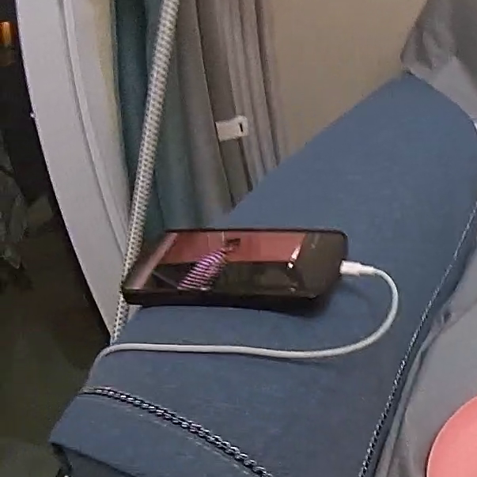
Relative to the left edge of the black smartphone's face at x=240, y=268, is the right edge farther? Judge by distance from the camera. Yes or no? No.
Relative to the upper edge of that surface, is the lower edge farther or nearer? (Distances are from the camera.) Nearer.
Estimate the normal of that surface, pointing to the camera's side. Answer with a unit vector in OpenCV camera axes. x=-0.19, y=-0.82, z=-0.53
